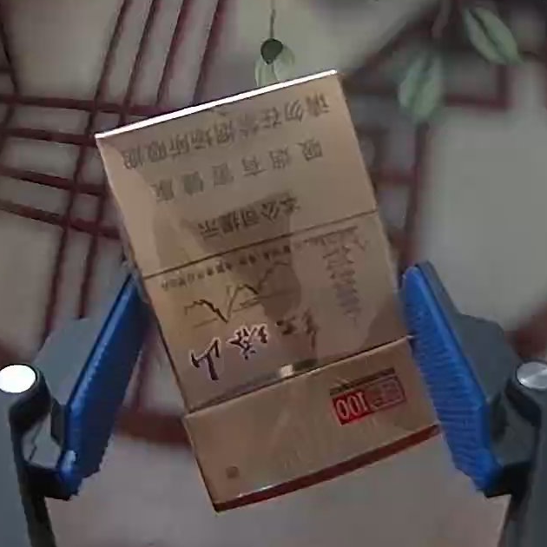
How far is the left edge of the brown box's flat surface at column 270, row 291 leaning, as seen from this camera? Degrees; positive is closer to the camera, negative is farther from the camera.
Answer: 7
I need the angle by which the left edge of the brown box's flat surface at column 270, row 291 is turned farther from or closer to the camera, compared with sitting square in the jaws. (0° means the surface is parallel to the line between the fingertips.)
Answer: Closer by 7°
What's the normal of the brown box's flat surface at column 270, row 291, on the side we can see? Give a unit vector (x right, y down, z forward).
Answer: (0.12, 0.05, -0.99)
